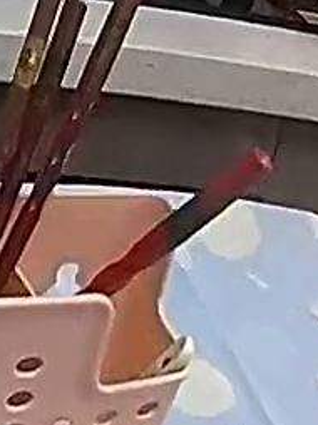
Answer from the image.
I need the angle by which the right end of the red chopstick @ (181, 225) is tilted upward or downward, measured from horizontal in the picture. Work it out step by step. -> Ends: right (270, 153); left (90, 295)
Result: 38° up
